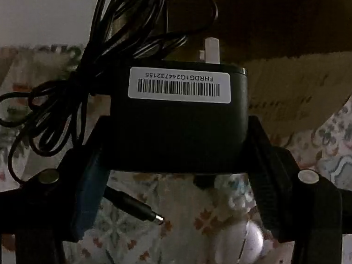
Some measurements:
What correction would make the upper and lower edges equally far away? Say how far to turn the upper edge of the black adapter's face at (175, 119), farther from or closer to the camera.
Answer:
Turn it 1° farther from the camera
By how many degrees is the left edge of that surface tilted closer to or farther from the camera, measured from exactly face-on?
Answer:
5° closer to the camera
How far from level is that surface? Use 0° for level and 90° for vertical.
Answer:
28°
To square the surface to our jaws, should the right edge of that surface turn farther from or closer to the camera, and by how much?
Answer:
Turn it 5° closer to the camera
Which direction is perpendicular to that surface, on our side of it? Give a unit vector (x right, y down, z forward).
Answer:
x=0.09, y=0.07, z=-0.99
